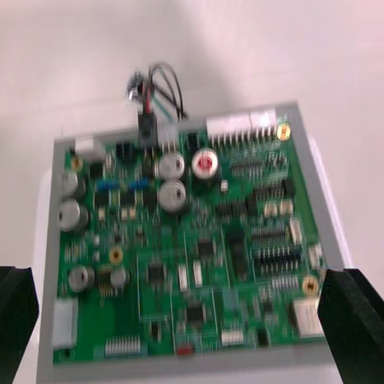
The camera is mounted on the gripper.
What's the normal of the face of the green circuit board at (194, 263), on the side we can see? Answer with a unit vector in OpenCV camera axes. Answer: x=-0.14, y=-0.19, z=-0.97
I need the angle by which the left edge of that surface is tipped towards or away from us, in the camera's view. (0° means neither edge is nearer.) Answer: 8° away
